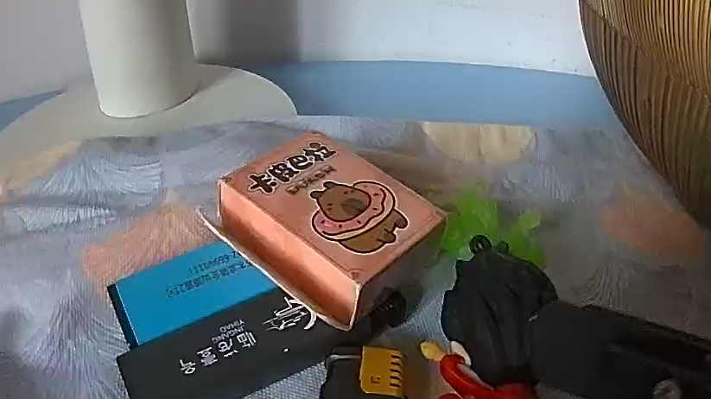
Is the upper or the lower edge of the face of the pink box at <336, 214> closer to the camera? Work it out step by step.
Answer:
Normal (right, down, forward): [0.10, -0.74, -0.66]
Result: Lower.
